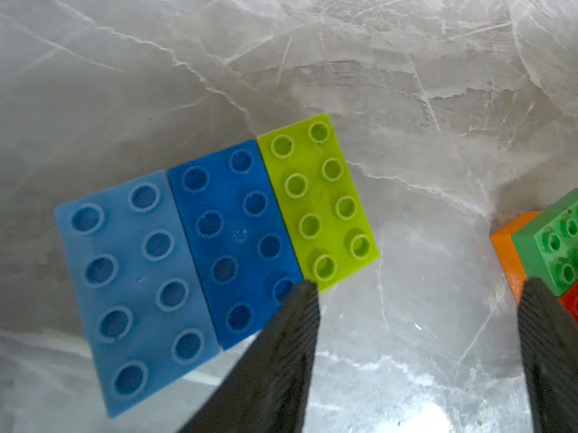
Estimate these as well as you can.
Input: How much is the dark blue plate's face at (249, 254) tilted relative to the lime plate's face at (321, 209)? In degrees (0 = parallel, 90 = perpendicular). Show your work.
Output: Normal (right, down, forward): (0.16, -0.08, -0.98)
Other normal: (0.12, -0.06, -0.99)
Result: 3°
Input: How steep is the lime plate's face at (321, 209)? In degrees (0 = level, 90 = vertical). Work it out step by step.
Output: Normal (right, down, forward): (0.12, -0.06, -0.99)
Up: (0.16, -0.05, -0.99)
Result: 2°
